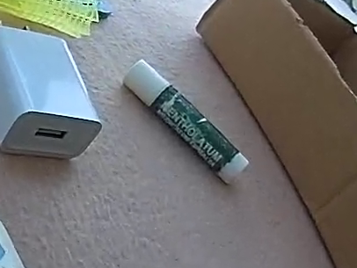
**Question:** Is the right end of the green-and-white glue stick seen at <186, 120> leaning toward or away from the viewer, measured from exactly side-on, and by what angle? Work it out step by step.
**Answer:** Ends: right <239, 175>; left <131, 67>
Axis, left to right (right, down, forward): [0.71, 0.71, -0.04]
Result: 3° toward

